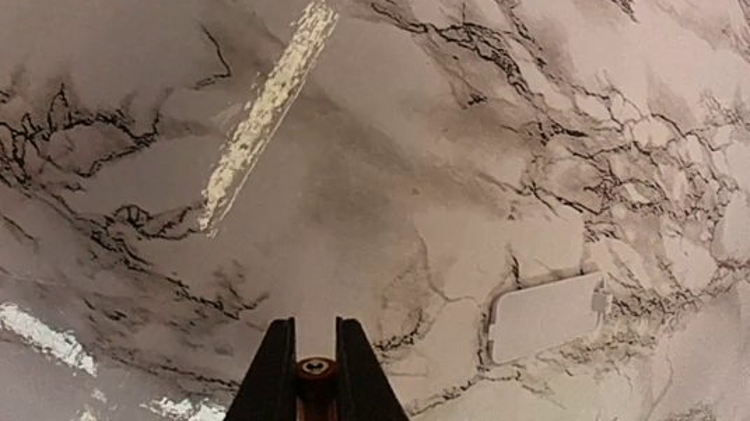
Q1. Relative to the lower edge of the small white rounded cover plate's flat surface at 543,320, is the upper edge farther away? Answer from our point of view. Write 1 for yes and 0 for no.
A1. 0

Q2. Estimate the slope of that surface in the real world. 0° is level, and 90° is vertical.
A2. 4 deg

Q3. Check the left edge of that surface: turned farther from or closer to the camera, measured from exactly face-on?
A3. Closer

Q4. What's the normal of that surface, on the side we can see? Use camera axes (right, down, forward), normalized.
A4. x=0.37, y=0.14, z=-0.92

